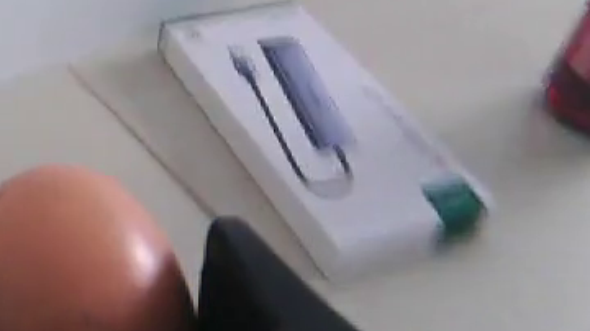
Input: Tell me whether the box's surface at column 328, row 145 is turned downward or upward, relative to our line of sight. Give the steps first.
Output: Normal (right, down, forward): x=0.27, y=-0.69, z=-0.67
Result: up
